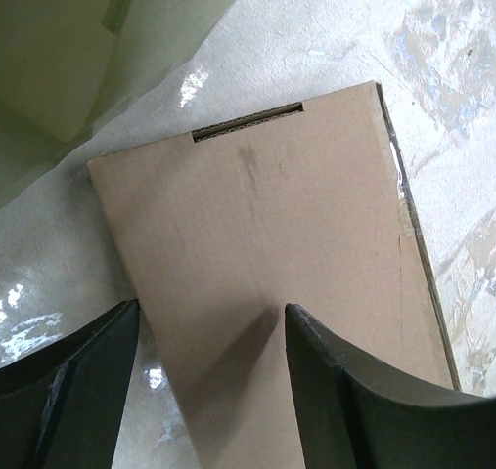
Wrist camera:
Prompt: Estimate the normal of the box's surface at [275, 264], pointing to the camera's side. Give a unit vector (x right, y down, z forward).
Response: x=0.34, y=0.05, z=-0.94

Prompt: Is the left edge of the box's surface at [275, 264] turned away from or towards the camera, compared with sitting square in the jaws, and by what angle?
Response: Towards the camera by 16°.

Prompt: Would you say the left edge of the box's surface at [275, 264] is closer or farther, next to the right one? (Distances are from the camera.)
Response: Closer.

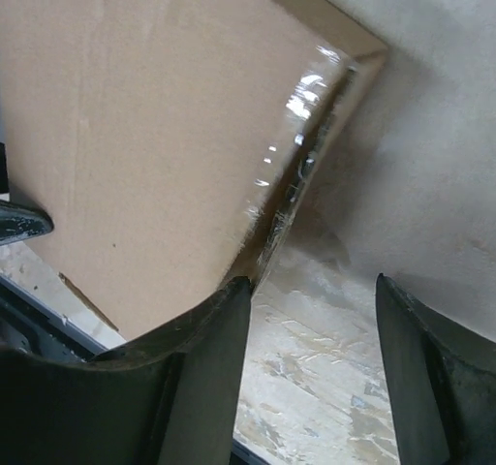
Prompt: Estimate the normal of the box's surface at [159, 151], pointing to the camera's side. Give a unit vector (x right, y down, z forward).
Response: x=-0.60, y=0.45, z=-0.66

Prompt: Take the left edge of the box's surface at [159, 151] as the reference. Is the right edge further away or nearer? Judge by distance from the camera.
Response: Nearer.

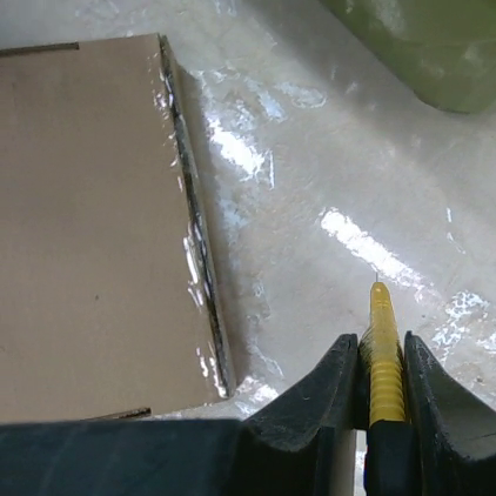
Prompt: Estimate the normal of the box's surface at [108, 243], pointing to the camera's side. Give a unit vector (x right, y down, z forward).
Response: x=-0.16, y=-0.06, z=-0.99

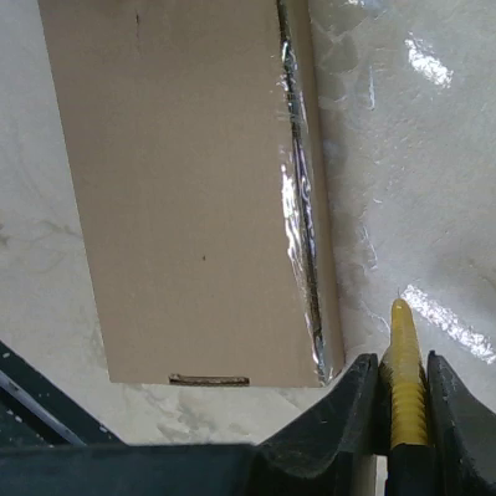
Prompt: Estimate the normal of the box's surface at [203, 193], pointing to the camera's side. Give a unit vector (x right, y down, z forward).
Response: x=-0.52, y=0.10, z=-0.85

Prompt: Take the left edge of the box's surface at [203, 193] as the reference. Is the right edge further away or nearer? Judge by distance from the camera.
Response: Nearer.

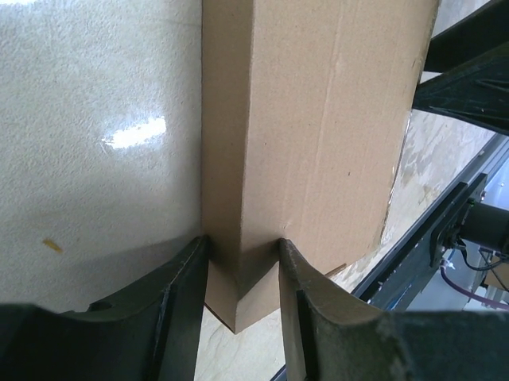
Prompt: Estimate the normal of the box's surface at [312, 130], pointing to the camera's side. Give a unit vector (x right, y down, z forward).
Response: x=0.64, y=0.34, z=-0.69

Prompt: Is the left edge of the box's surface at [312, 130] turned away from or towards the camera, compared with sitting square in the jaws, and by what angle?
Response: Towards the camera by 40°.

